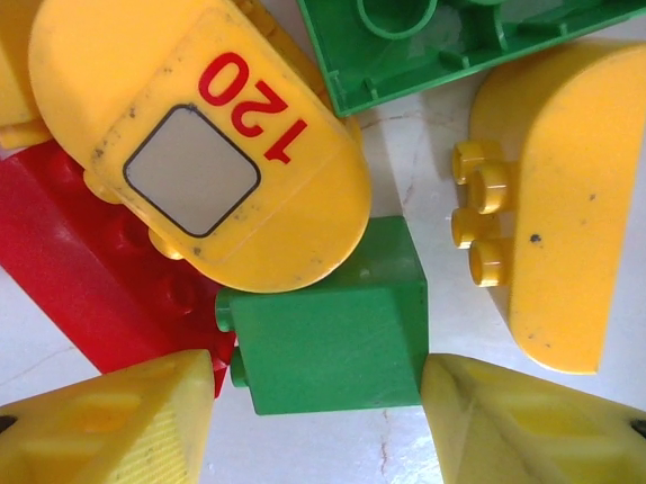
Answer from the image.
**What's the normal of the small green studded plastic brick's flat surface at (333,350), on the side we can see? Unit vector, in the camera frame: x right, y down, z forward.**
(-0.01, 0.46, -0.89)

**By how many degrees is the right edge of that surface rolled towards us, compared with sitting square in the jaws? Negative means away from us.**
1

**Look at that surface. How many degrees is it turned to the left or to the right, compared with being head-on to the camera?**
0 deg

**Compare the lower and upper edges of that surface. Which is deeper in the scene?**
Lower

